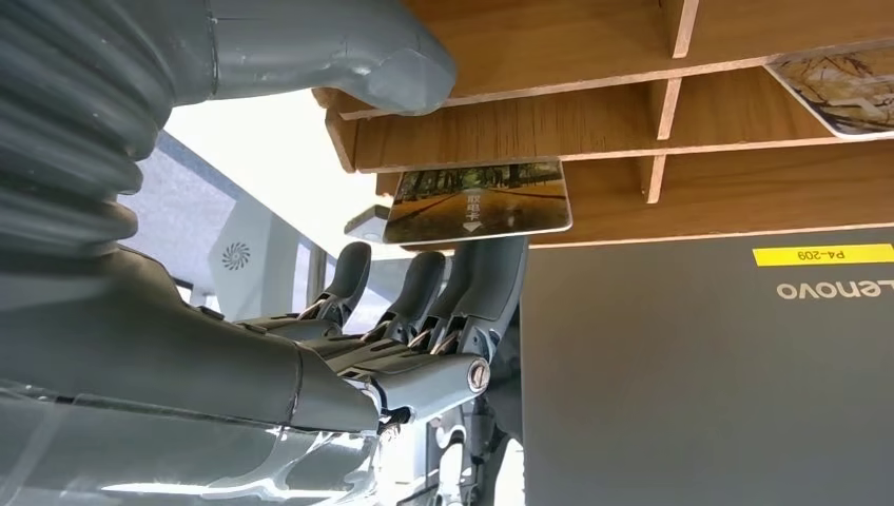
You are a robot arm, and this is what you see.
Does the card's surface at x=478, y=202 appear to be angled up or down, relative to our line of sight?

up

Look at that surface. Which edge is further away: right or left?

left

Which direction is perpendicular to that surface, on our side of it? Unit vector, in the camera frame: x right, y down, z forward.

(-0.20, -0.72, -0.66)

